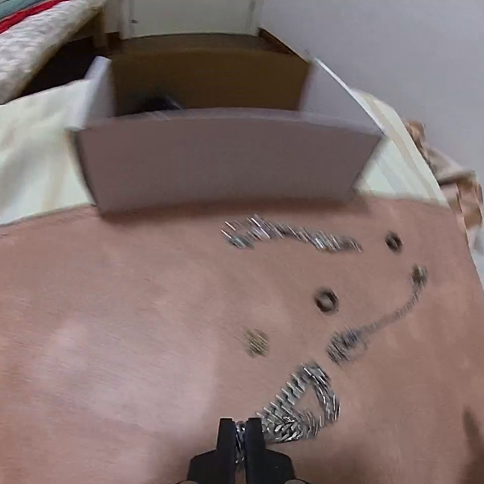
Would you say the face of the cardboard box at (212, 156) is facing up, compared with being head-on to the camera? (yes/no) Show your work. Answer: Normal (right, down, forward): [0.21, 0.81, -0.55]
Result: No
